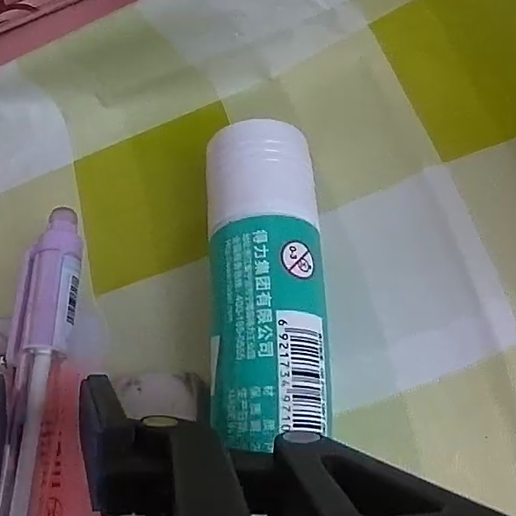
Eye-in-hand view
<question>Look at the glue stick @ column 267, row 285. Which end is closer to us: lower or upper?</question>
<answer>The lower end</answer>
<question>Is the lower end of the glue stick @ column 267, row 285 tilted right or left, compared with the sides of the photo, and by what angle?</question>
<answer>3 degrees right</answer>
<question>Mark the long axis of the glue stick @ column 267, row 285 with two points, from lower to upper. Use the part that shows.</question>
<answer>column 271, row 452 and column 253, row 119</answer>
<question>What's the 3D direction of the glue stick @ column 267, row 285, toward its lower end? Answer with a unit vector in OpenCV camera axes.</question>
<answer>(0.05, 0.90, -0.44)</answer>
